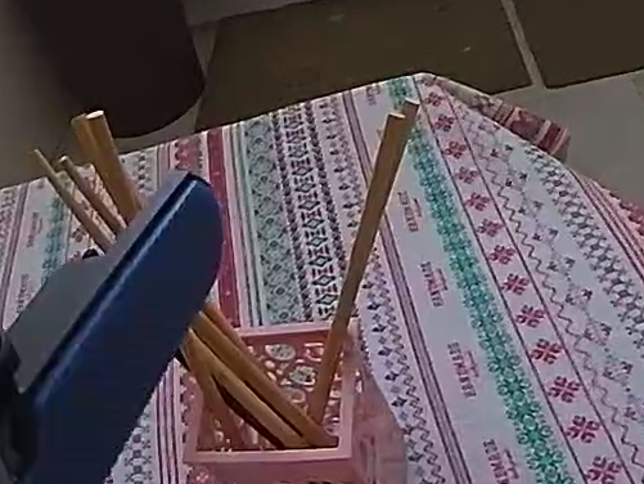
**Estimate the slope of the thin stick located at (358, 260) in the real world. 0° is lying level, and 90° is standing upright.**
51°

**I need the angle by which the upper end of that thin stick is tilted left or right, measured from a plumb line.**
right by 37°

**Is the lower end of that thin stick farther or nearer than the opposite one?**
farther

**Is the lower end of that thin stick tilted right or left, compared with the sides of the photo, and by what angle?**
left by 16°

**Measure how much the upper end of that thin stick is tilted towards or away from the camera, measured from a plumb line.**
away from the camera by 17°

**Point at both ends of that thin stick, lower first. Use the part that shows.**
(314, 419) and (406, 100)

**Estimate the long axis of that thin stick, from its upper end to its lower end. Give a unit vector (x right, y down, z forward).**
[-0.26, 0.89, 0.38]

